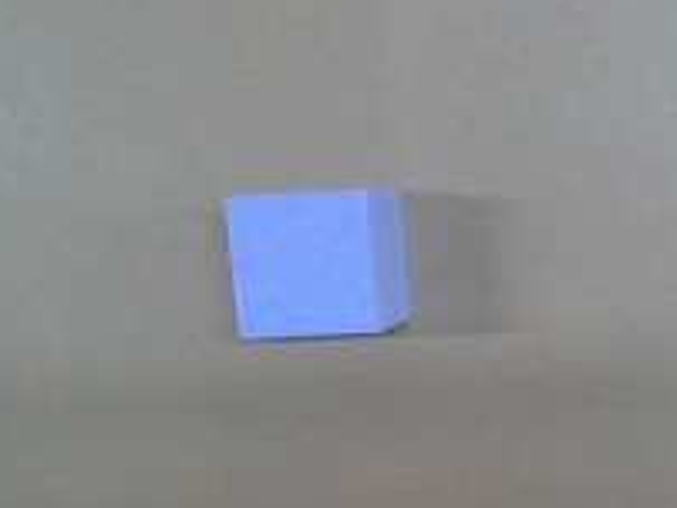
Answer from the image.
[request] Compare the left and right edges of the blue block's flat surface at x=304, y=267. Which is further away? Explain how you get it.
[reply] Normal (right, down, forward): [-0.29, 0.07, -0.96]
Result: left
